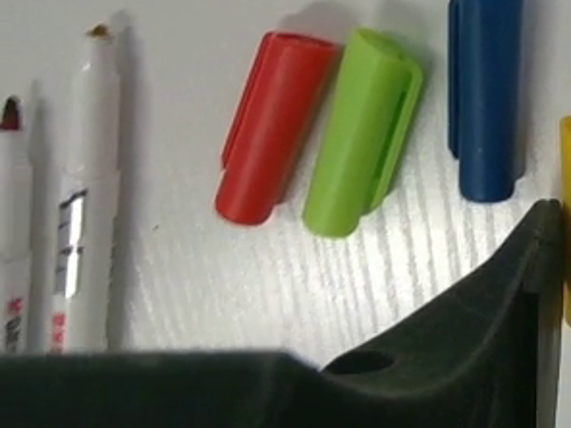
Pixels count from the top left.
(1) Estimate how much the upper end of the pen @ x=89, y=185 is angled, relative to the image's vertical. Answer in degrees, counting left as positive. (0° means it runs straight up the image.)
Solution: -5
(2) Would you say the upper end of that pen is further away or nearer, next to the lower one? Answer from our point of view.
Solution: nearer
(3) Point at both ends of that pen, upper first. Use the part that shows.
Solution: x=102, y=25 and x=76, y=352
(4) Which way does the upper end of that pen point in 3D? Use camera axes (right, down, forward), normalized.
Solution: x=0.10, y=-0.91, z=-0.39
